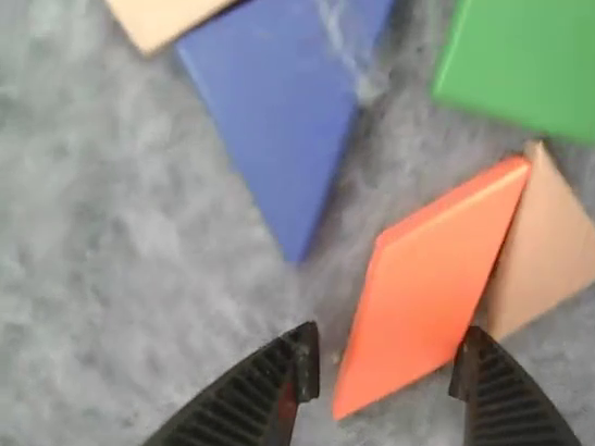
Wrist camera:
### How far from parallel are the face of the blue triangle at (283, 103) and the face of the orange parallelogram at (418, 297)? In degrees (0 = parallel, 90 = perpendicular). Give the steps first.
Normal (right, down, forward): (-0.05, 0.35, -0.93)
Other normal: (-0.02, 0.36, -0.93)
Result: 2 degrees

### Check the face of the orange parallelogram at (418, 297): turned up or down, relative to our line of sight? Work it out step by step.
Normal (right, down, forward): (-0.02, 0.36, -0.93)
Result: down

